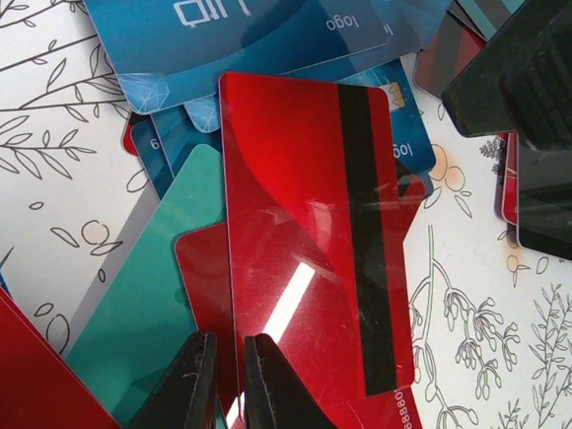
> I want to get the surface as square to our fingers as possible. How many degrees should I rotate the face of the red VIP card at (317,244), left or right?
turn it left by 27 degrees
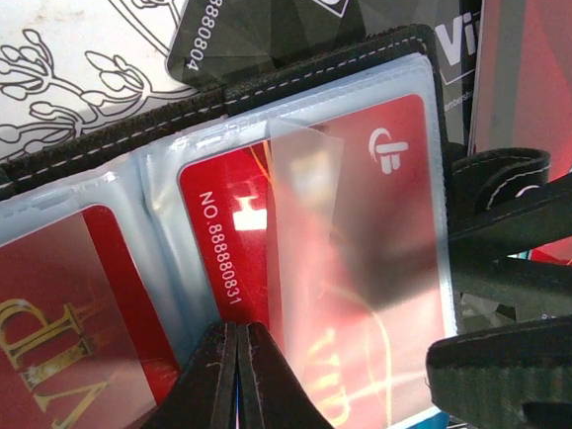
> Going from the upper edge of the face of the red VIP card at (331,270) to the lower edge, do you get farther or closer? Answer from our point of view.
farther
